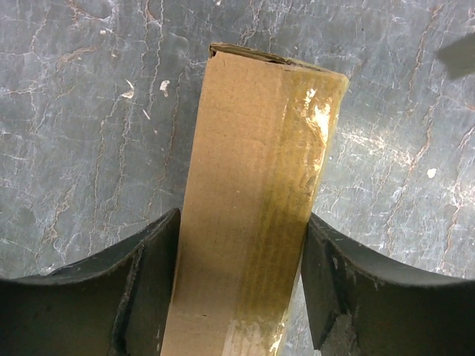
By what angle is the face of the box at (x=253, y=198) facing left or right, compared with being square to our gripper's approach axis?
0°

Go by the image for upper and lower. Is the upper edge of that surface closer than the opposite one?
yes

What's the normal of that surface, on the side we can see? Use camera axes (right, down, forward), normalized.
x=-0.02, y=0.18, z=-0.98

